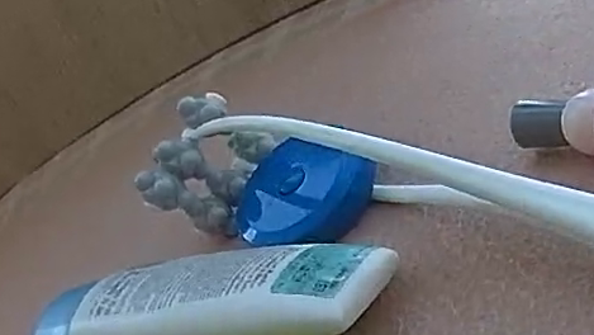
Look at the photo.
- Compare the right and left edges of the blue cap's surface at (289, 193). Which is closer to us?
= Right.
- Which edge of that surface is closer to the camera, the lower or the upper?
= Lower.
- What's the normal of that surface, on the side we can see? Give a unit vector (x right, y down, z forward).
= x=-0.60, y=-0.55, z=-0.58
